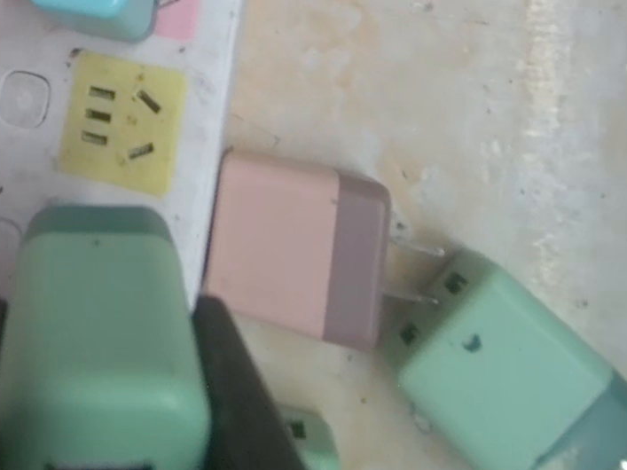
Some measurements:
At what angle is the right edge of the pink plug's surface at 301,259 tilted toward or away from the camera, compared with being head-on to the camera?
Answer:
Away by 1 degree.
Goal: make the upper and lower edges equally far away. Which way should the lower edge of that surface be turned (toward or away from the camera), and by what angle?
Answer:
Turn it toward the camera by 13 degrees.
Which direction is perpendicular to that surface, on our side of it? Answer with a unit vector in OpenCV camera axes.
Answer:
(0.04, 0.19, -0.98)
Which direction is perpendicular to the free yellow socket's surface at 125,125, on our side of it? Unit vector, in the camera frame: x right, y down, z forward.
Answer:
(0.09, 0.19, -0.98)
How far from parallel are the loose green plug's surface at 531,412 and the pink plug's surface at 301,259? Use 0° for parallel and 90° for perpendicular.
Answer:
3 degrees.
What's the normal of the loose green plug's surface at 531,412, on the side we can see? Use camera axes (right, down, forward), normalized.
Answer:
(0.04, 0.14, -0.99)
